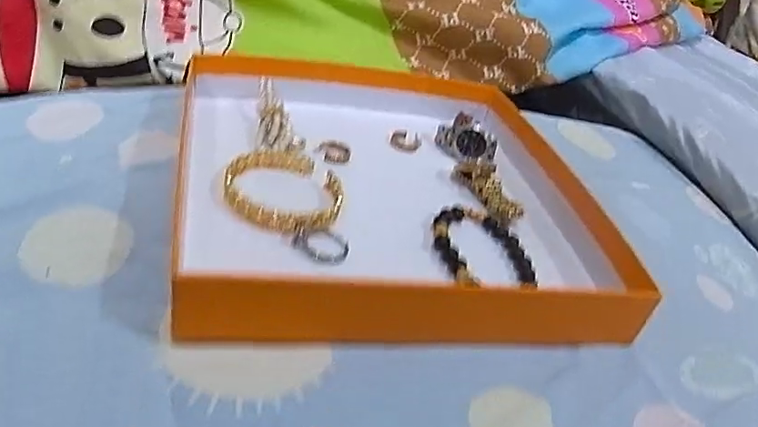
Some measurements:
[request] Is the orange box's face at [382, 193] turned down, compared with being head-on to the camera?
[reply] no
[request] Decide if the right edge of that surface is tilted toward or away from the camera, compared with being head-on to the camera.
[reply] away from the camera
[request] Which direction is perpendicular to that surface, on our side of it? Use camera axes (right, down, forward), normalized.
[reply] x=0.24, y=-0.79, z=-0.56
